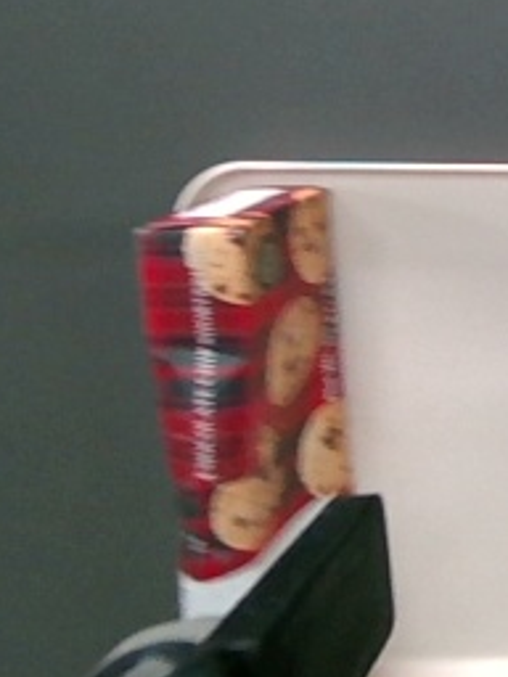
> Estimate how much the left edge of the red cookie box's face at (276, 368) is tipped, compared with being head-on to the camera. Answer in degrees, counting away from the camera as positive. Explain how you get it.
Normal (right, down, forward): x=0.88, y=0.05, z=-0.47
Result: -63
